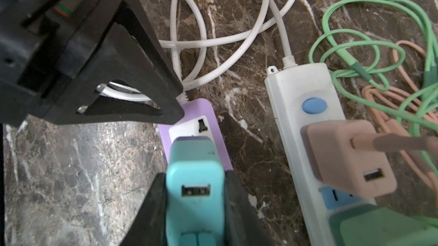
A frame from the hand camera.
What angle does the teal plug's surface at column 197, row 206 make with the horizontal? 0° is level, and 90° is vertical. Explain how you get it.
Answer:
Normal (right, down, forward): x=0.15, y=0.15, z=-0.98
Up: x=0.14, y=-0.01, z=-0.99
Result: 9 degrees
